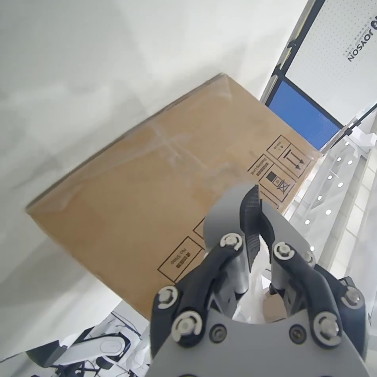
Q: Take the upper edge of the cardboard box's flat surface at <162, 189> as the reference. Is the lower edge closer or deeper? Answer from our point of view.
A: closer
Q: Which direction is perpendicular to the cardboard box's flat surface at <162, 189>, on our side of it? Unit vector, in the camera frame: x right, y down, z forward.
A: [-0.01, -0.37, -0.93]
